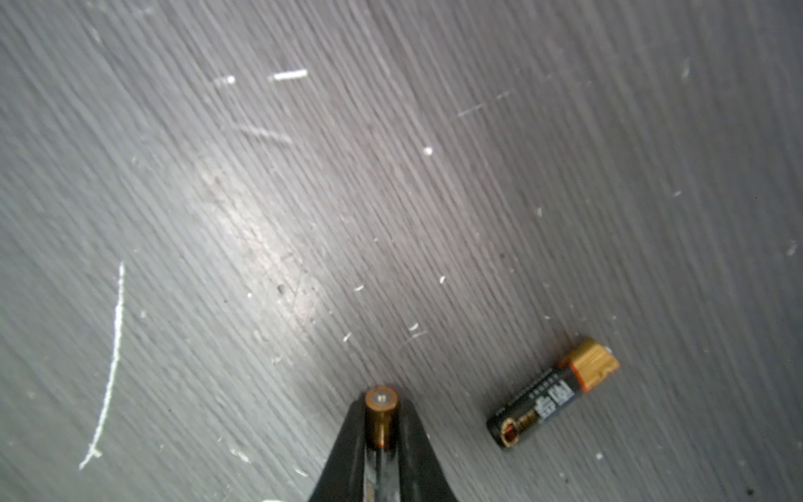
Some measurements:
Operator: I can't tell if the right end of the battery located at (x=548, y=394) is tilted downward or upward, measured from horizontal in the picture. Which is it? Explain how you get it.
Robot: Ends: right (x=608, y=348); left (x=492, y=436)
Result: Upward.
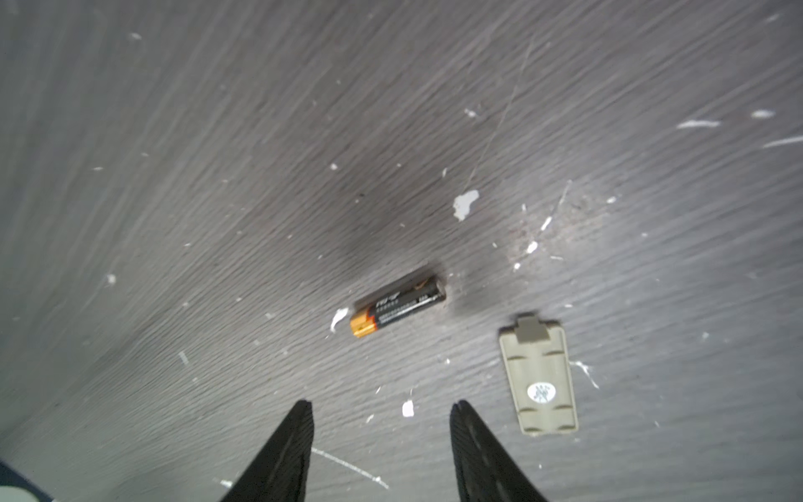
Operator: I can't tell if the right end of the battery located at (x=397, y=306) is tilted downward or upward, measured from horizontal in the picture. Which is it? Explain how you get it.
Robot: Ends: right (x=442, y=285); left (x=351, y=328)
Result: Upward.
